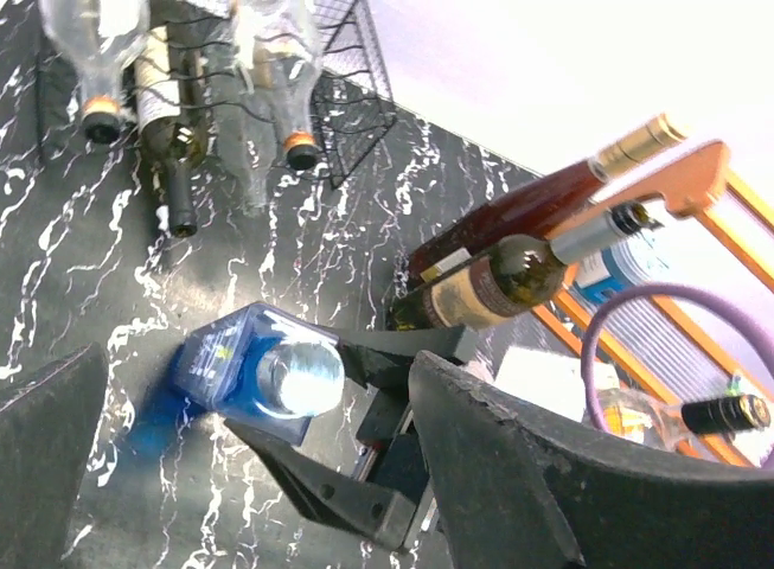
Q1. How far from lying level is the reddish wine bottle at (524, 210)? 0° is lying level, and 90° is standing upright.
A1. 83 degrees

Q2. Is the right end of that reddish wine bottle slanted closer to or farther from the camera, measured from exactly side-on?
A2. closer

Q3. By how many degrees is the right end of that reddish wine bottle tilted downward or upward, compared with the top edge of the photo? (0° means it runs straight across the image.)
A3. 27 degrees up

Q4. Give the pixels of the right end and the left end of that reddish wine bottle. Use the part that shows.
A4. (681, 130) and (401, 273)

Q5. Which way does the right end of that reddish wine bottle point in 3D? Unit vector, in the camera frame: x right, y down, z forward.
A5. x=0.66, y=-0.34, z=-0.67

